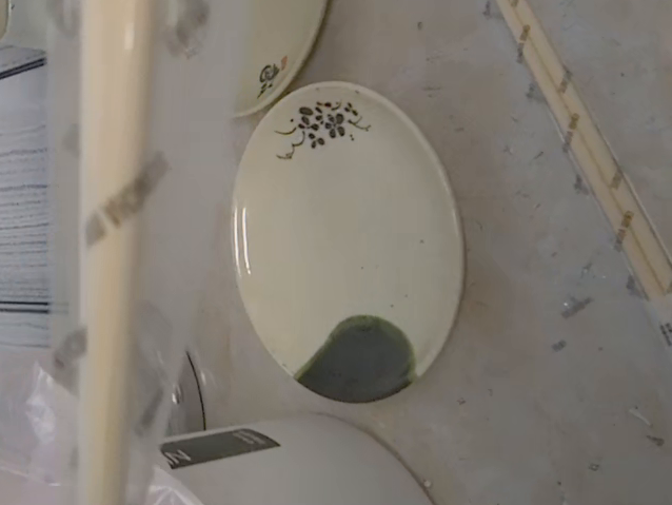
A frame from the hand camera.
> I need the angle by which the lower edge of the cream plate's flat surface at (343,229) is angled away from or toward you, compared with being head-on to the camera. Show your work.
Normal (right, down, forward): x=-0.66, y=0.10, z=-0.75
Result: 6 degrees away.
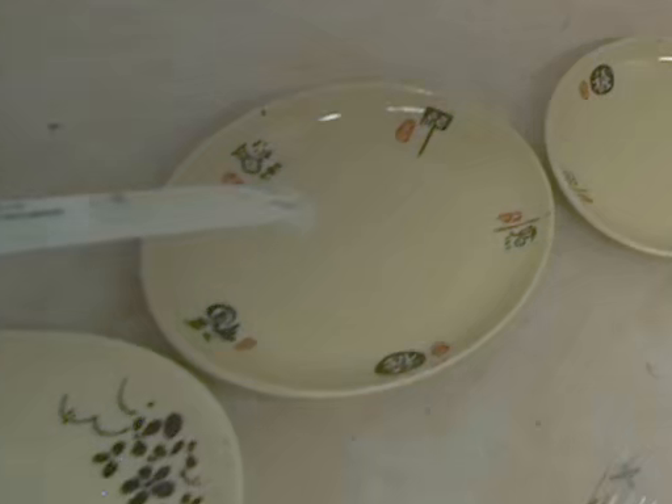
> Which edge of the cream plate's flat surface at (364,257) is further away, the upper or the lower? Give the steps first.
Normal (right, down, forward): x=0.22, y=-0.49, z=-0.84
Result: Upper.
